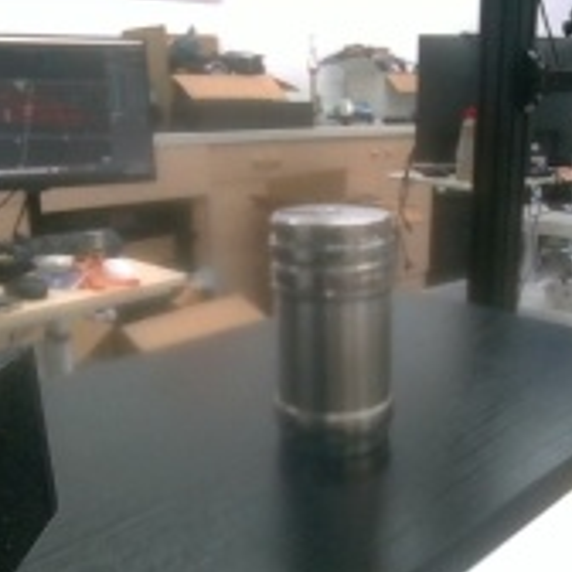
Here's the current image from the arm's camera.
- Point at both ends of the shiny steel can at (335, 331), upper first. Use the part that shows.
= (334, 206) and (337, 454)
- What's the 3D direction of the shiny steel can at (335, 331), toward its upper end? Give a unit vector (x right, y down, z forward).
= x=-0.03, y=-0.98, z=-0.22
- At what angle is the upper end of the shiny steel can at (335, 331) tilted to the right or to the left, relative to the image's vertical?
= Left by 1 degree.
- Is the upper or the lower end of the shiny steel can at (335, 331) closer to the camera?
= Upper.
